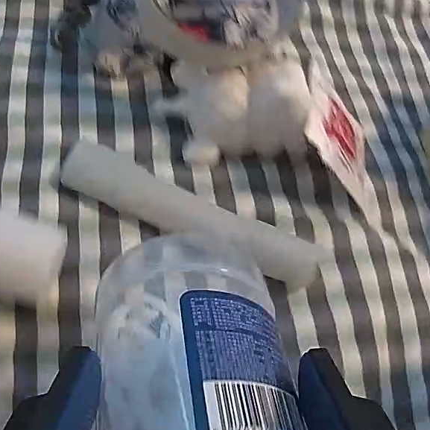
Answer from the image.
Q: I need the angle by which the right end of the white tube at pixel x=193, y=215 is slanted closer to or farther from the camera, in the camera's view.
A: 3 deg closer to the camera
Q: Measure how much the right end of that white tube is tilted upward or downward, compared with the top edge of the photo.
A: 23 deg downward
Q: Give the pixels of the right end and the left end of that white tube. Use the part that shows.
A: x=322, y=269 and x=64, y=162
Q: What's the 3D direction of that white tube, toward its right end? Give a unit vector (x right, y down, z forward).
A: x=0.92, y=0.38, z=-0.01
